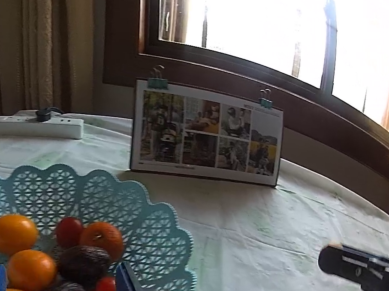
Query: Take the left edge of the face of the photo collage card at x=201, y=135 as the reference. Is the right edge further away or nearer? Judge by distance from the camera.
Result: further away
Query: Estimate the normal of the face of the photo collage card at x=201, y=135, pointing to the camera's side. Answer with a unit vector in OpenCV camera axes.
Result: x=0.39, y=0.07, z=-0.92
